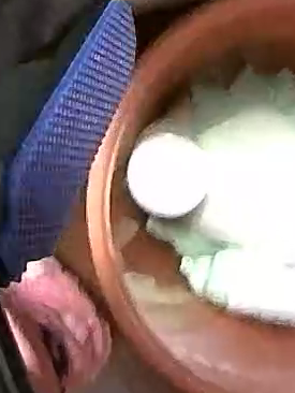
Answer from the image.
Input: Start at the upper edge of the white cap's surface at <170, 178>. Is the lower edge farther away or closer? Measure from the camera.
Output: farther away
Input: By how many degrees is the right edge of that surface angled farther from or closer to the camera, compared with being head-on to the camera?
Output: 2° farther
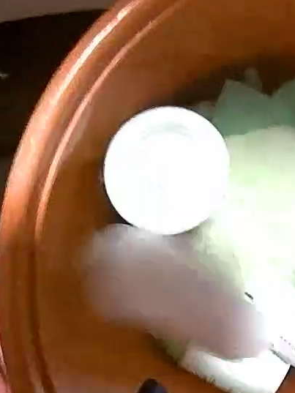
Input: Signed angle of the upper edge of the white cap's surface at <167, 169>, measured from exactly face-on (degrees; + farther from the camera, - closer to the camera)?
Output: -6
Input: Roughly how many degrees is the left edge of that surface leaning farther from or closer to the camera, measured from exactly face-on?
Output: 2° closer
